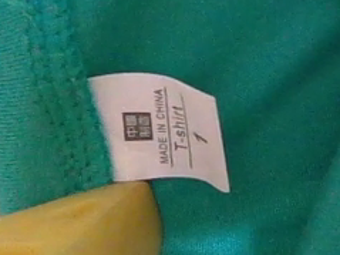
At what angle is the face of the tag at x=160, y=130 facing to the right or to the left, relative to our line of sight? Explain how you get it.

Normal (right, down, forward): x=-0.17, y=0.34, z=-0.92
Result: 12 deg left

